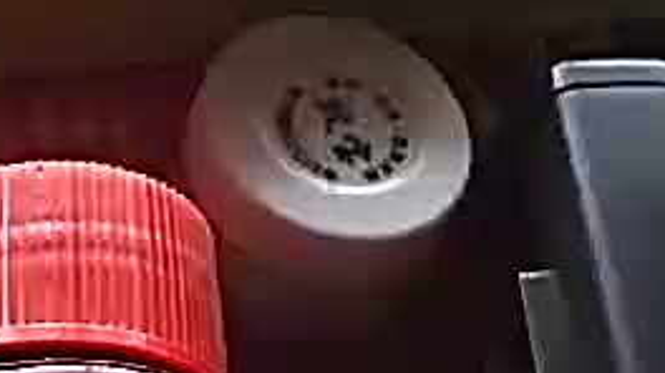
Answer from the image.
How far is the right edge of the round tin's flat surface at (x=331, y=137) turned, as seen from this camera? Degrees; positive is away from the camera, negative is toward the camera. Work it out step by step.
Normal (right, down, forward): (0.28, -0.55, -0.79)
Result: 20
